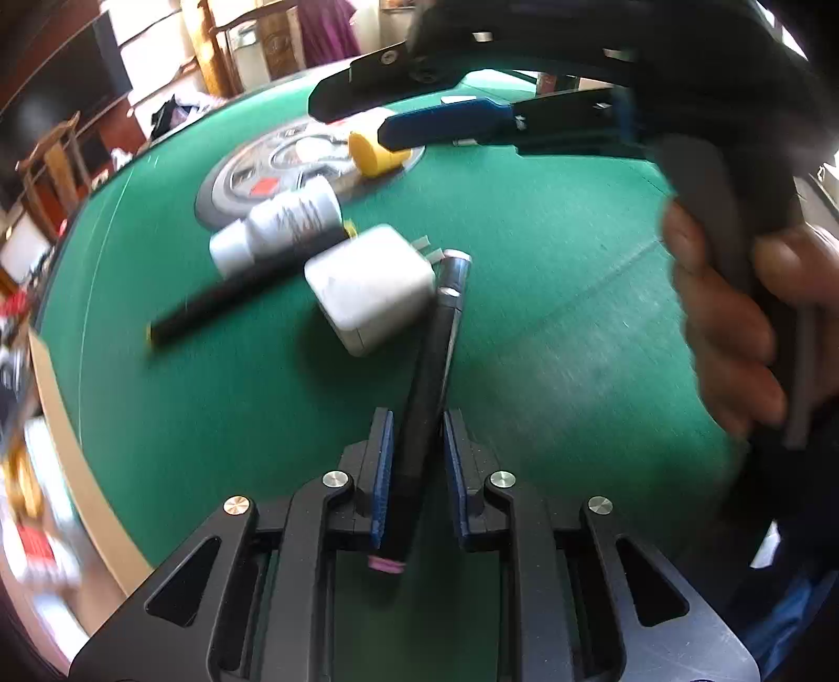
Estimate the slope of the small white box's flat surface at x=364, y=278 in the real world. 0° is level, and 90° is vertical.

4 deg

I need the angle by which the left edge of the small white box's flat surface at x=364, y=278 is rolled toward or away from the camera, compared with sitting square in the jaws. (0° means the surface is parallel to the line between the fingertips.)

away by 1 deg

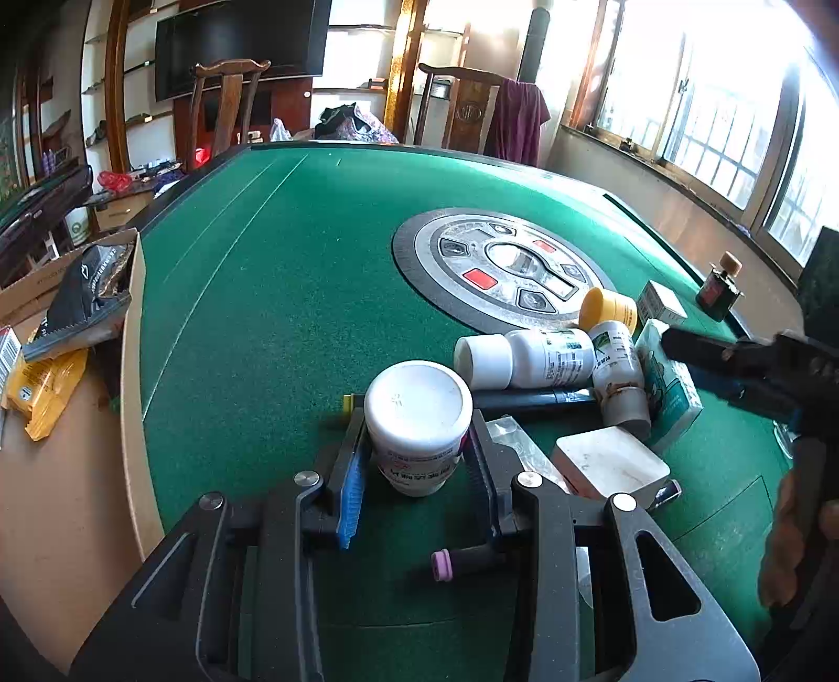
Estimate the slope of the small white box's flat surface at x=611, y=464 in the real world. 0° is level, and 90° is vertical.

28 deg

